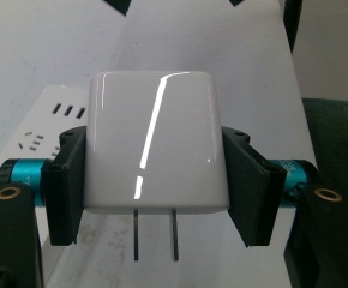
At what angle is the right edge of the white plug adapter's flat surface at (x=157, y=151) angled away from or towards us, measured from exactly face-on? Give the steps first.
Normal (right, down, forward): (0.10, -0.23, -0.97)
Result: 2 deg away from us
